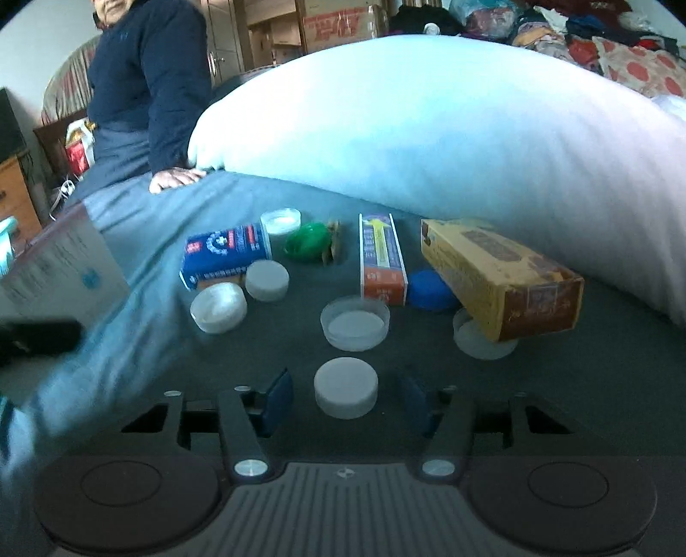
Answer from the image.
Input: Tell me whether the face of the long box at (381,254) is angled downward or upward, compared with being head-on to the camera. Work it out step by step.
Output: Normal (right, down, forward): [-0.07, -0.82, -0.57]
Result: up
